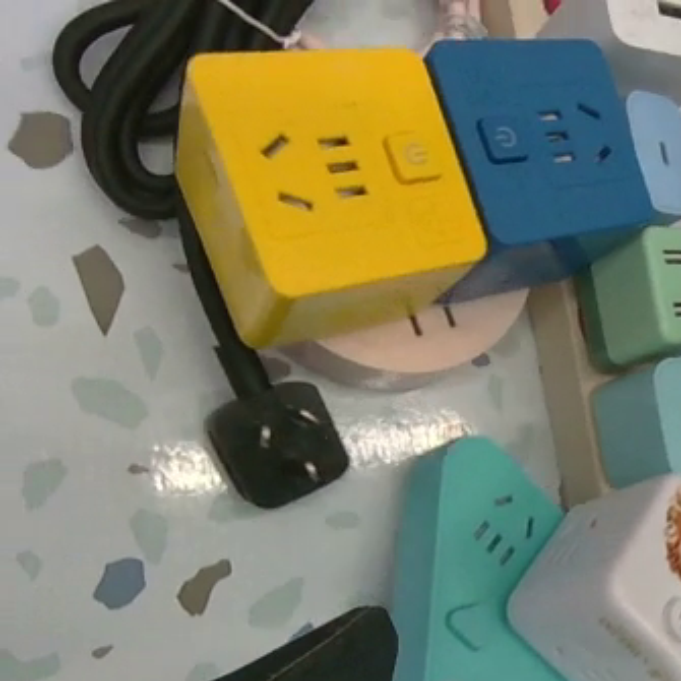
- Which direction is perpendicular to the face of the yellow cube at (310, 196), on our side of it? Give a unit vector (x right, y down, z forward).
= (0.19, -0.22, -0.96)
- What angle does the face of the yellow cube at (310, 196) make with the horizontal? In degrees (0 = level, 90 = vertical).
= 2°
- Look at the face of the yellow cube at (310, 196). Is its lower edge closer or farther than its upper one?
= closer
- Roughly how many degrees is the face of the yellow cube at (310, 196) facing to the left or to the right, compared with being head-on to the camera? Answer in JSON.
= {"direction": "right", "degrees": 11}
